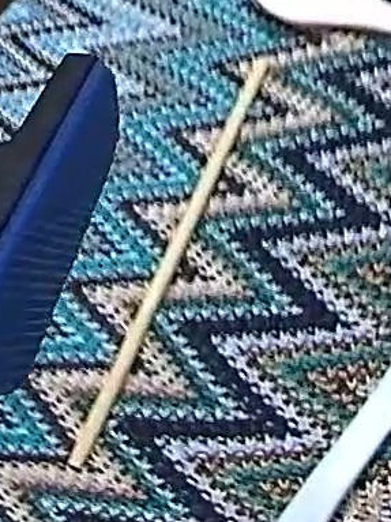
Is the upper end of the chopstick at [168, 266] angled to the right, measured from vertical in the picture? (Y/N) Y
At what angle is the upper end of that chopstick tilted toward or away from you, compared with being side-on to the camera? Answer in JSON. {"direction": "away", "degrees": 21}
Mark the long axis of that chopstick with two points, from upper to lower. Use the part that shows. [264, 58] and [73, 469]
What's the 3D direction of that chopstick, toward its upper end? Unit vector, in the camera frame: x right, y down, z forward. (0.38, -0.86, 0.35)
